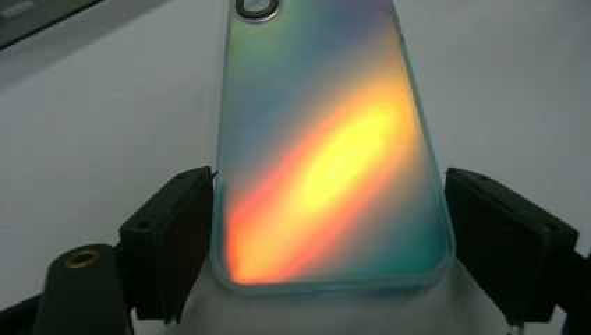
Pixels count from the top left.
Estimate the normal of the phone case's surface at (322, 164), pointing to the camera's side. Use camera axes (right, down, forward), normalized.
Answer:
[-0.01, -0.43, -0.90]
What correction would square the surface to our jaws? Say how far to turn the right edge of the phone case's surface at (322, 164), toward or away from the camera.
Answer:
0 degrees
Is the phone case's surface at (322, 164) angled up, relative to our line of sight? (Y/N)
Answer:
Y
